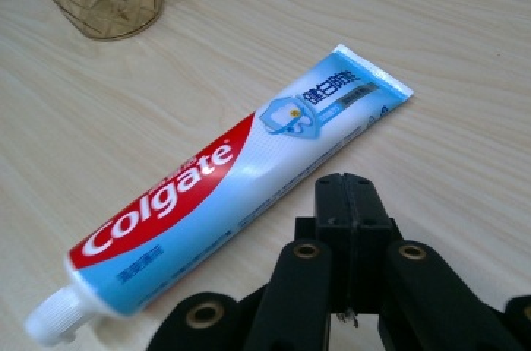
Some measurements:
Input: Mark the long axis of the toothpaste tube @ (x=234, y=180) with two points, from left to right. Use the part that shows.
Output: (x=35, y=338) and (x=388, y=57)
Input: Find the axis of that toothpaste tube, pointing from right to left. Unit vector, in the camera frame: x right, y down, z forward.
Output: (-0.73, 0.61, -0.31)
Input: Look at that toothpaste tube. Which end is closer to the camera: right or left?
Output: left
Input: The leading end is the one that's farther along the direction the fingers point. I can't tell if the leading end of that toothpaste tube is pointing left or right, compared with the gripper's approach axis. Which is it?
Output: right
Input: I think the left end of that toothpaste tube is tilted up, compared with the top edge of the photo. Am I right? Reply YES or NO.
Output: NO
